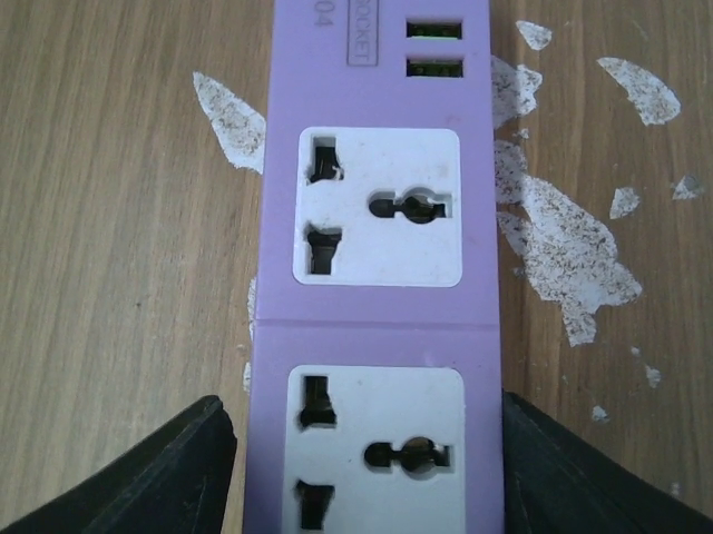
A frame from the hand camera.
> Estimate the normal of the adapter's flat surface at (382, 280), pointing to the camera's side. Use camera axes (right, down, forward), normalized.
(0.01, -0.20, -0.98)
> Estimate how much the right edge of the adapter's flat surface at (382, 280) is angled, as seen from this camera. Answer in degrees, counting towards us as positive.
-4
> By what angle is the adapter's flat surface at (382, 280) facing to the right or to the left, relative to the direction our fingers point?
2 degrees right
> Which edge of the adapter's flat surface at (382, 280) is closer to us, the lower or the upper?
Lower
